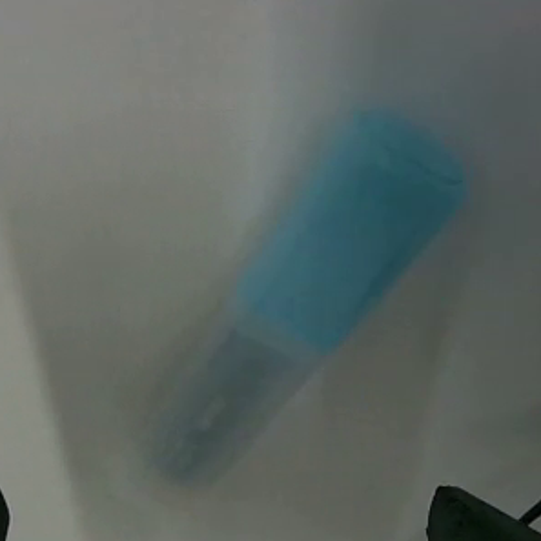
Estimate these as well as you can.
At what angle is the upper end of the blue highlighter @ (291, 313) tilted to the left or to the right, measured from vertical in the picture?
36° to the right

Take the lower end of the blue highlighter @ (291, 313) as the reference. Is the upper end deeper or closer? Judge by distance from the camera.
closer

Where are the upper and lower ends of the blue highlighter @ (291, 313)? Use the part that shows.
(424, 132) and (170, 478)

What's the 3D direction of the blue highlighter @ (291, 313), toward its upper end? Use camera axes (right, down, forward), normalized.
[0.46, -0.69, -0.56]

